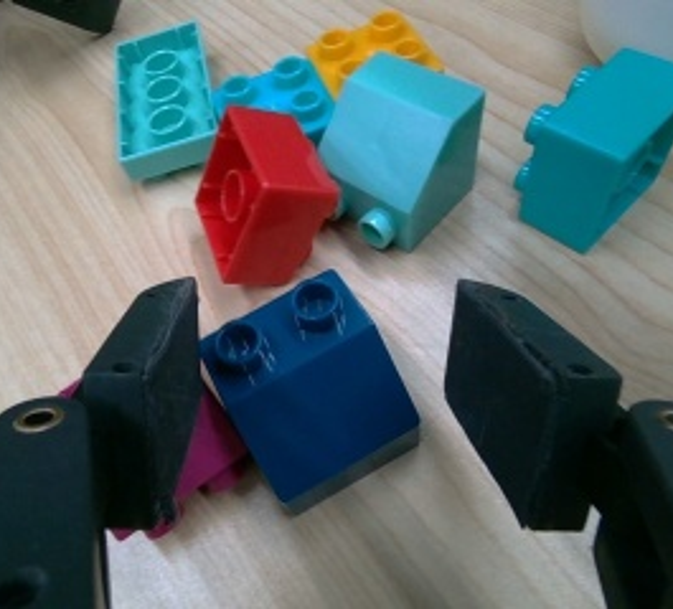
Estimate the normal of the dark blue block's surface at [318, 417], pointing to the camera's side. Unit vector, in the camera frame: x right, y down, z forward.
x=0.24, y=0.14, z=-0.96
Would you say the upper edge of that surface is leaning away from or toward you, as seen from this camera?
toward
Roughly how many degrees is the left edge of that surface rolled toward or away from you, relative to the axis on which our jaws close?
toward by 8 degrees
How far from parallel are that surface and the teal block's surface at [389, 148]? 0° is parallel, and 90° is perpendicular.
45 degrees
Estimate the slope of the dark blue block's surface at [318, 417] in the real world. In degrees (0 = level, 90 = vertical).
44 degrees
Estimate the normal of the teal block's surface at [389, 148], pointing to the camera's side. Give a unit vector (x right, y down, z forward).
x=-0.52, y=0.13, z=-0.85
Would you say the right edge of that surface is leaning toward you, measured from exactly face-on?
yep
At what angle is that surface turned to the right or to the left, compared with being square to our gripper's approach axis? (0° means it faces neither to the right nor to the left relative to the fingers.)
left by 38 degrees
